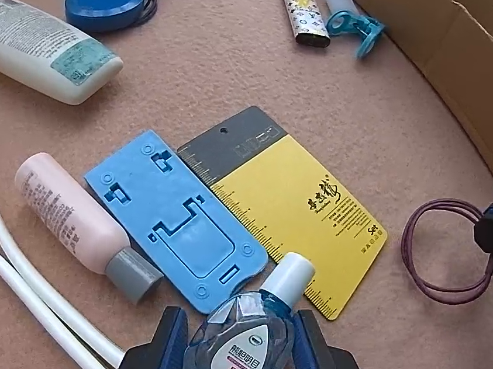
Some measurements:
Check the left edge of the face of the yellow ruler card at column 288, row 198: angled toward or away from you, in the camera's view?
toward
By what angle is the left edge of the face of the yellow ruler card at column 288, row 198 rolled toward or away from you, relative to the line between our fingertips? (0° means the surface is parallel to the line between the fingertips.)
toward by 8°
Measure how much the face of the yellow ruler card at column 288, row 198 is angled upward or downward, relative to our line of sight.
up by 27°
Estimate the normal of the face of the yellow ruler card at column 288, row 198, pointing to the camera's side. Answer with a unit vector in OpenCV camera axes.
[0.17, -0.48, -0.86]
